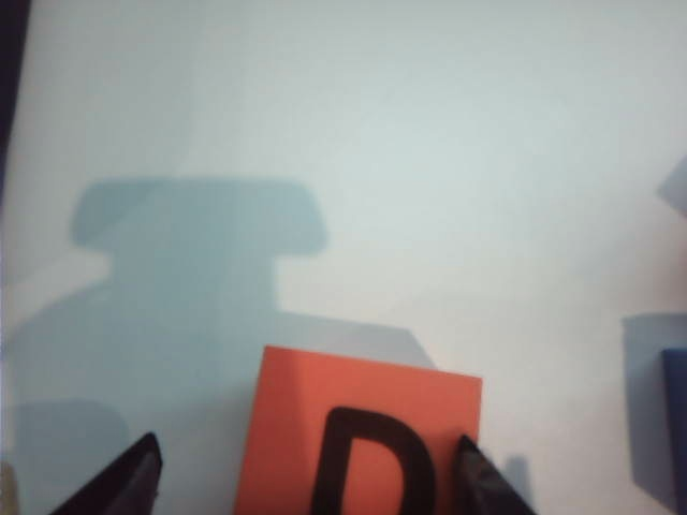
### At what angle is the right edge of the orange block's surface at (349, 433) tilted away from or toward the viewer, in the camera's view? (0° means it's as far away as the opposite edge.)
toward by 2 degrees

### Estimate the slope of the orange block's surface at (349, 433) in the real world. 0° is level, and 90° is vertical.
10 degrees

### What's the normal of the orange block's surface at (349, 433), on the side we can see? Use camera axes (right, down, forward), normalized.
[-0.05, -0.31, -0.95]

